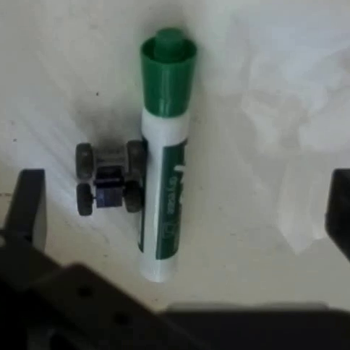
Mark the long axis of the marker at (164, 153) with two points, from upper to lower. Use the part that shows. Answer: (171, 28) and (157, 281)
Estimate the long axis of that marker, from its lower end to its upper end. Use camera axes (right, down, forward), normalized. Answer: (0.06, -0.72, -0.69)
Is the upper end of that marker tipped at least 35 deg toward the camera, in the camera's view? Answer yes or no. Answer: yes
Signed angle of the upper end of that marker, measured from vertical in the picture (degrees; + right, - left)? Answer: 3
